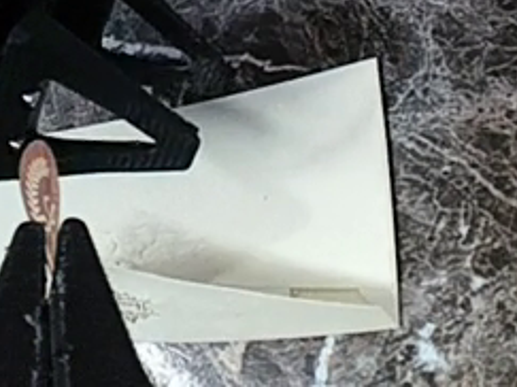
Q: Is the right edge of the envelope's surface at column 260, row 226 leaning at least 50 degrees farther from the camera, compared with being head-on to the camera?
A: Nope.
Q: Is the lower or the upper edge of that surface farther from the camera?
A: The upper edge.
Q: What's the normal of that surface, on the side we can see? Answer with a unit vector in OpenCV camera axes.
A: x=-0.44, y=-0.20, z=-0.88
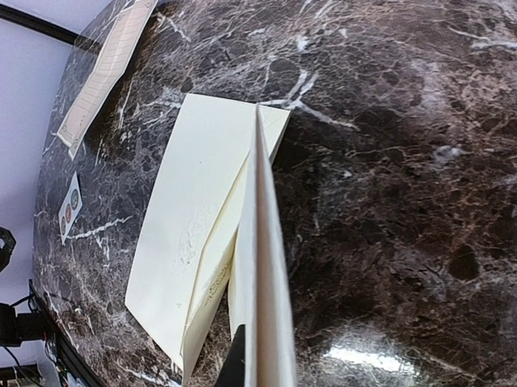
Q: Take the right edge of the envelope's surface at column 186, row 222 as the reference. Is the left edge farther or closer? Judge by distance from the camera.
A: Farther.
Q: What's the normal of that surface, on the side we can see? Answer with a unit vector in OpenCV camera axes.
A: x=-0.56, y=-0.13, z=-0.82
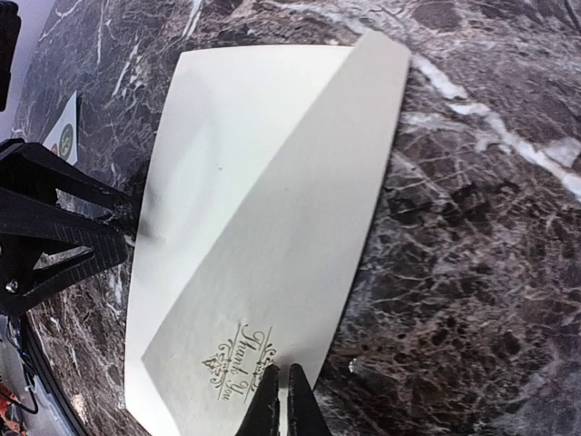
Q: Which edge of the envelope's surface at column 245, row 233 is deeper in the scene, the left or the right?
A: The left edge.
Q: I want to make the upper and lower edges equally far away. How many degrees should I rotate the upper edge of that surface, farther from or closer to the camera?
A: 0 degrees.
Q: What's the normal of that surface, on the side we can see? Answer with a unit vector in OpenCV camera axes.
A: x=-0.50, y=-0.04, z=-0.87
